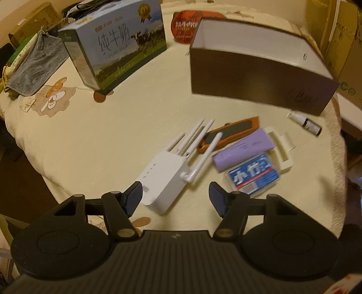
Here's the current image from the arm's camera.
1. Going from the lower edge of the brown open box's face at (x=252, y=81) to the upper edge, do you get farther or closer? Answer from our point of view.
Closer.
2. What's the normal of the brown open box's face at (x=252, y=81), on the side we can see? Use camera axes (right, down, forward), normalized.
[-0.21, 0.86, -0.47]
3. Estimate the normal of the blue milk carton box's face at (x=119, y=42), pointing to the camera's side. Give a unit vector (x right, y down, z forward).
[0.82, 0.46, -0.34]
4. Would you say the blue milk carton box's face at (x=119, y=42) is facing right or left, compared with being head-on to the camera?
Right.
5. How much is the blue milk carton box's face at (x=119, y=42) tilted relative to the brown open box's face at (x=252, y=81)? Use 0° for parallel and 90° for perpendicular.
67 degrees.
